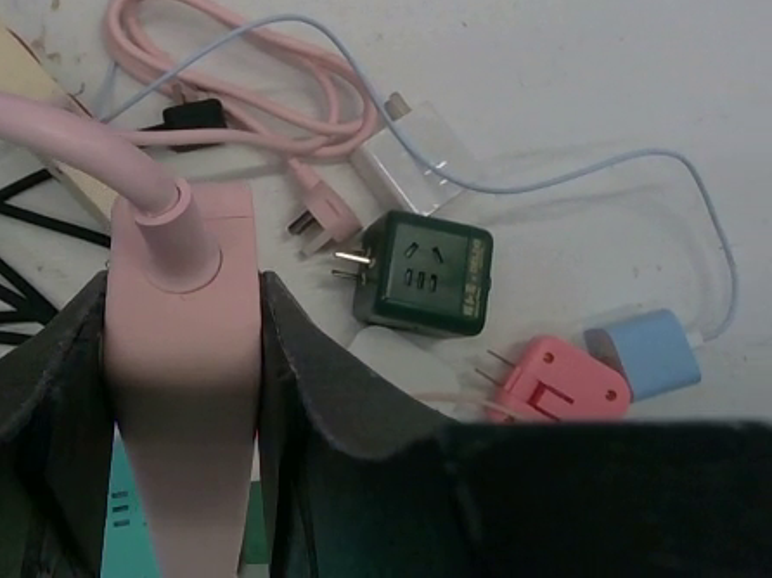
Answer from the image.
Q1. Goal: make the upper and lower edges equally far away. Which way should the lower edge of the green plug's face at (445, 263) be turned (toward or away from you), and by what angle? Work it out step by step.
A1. Normal (right, down, forward): x=0.26, y=-0.11, z=-0.96
Result: Turn it away from me by 9 degrees

